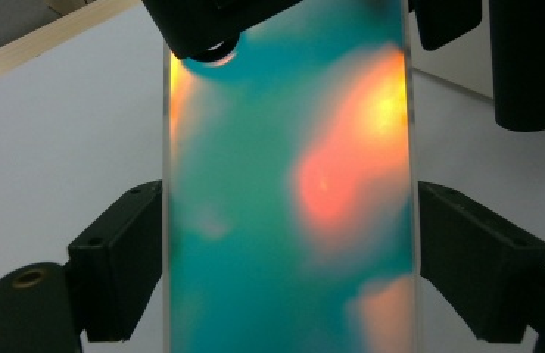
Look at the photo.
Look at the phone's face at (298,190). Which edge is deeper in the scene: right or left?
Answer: The right edge.
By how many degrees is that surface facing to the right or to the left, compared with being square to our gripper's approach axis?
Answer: To the right by 3 degrees.
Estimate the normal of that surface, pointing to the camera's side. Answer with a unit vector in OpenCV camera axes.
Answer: (0.08, -0.03, -1.00)
